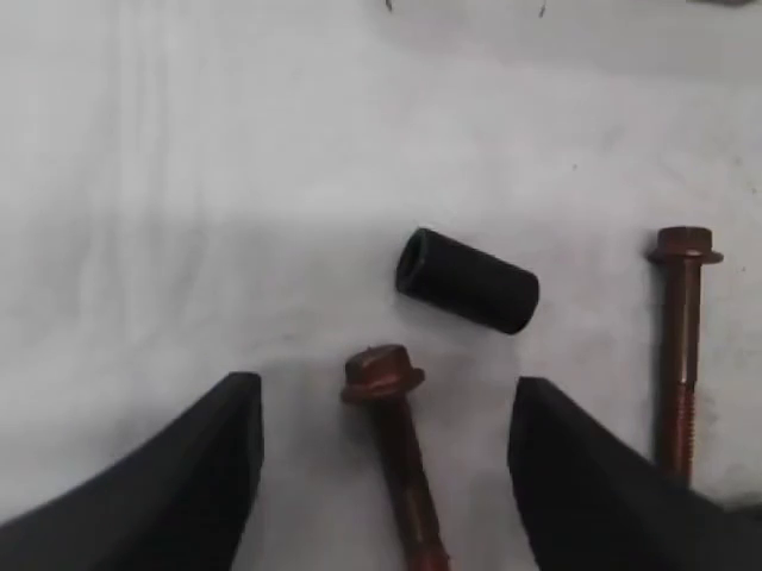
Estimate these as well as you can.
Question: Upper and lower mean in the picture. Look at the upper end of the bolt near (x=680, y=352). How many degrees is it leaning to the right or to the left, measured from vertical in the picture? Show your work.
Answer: Ends: upper (x=686, y=227); lower (x=674, y=482)
Result: 3° right

